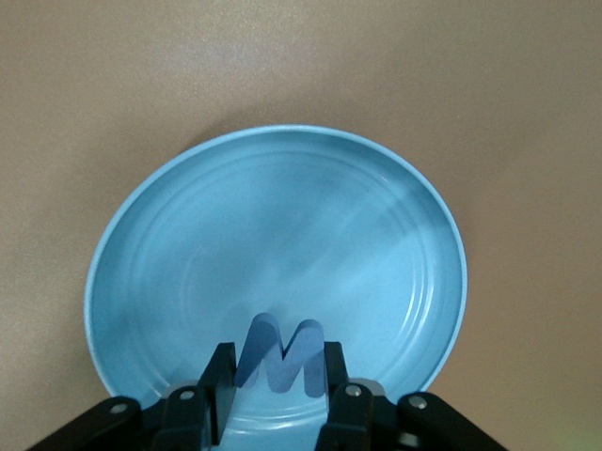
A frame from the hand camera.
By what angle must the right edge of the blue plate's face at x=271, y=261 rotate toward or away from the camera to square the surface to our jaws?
Turn it toward the camera by 9°
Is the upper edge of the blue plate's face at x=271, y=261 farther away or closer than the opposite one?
Closer
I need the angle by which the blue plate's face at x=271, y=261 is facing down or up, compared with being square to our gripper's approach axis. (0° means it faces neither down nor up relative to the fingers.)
Down by 11°
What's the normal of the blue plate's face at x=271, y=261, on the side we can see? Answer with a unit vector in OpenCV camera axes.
[0.16, 0.29, -0.94]
